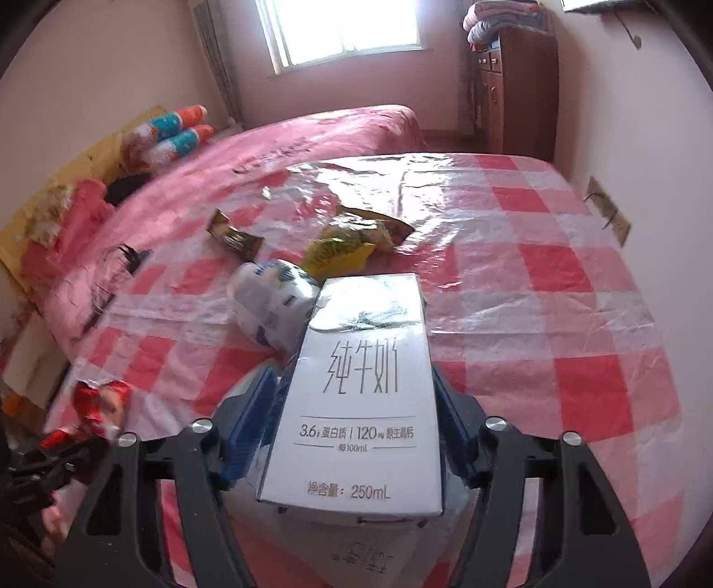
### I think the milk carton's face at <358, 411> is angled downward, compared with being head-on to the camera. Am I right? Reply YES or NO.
NO

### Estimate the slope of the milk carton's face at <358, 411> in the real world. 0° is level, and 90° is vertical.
12°.

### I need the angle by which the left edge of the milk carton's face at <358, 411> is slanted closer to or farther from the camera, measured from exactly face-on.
8° farther.

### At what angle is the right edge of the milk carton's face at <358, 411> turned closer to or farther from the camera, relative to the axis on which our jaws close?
8° closer.

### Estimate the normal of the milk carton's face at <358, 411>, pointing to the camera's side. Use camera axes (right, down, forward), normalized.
x=-0.12, y=-0.82, z=-0.56

